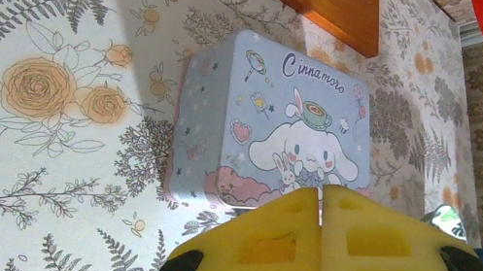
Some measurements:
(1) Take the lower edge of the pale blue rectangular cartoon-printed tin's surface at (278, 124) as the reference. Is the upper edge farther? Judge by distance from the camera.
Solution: Yes
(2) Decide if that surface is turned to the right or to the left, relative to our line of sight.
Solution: Right
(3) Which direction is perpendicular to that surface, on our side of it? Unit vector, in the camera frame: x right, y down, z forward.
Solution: [0.61, -0.08, -0.79]
